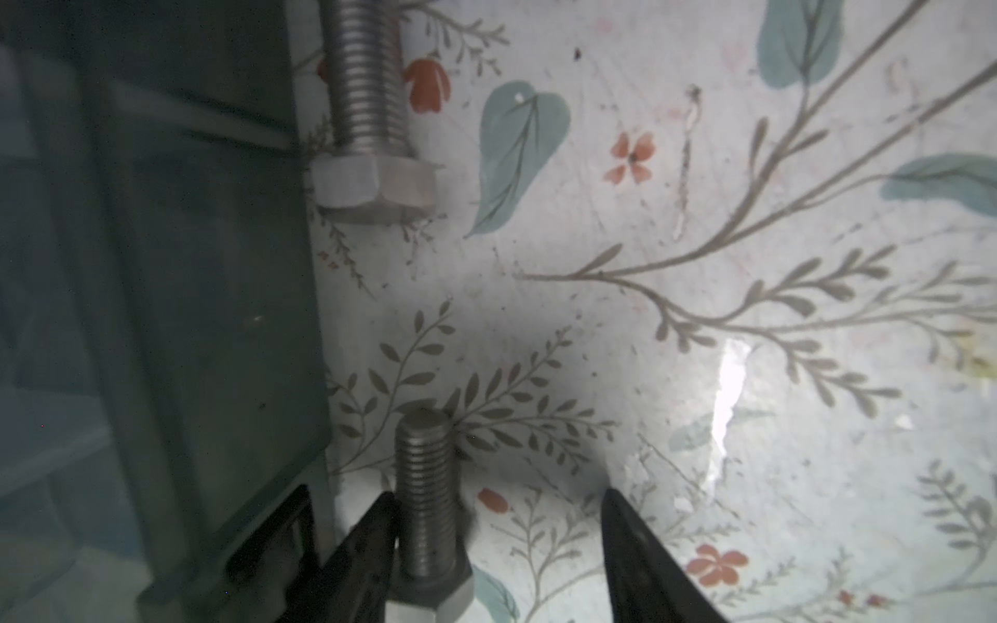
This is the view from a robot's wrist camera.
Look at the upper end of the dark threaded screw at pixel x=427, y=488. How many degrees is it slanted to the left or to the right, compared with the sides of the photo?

1° left.

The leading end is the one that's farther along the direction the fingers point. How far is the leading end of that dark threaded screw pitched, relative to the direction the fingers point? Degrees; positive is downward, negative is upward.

-68

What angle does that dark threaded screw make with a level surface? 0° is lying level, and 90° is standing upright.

9°.

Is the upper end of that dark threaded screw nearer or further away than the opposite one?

Nearer.

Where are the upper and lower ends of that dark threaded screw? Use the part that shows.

x=427, y=410 and x=428, y=579

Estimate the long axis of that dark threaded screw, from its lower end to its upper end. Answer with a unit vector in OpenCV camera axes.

(0.01, -1.00, -0.08)

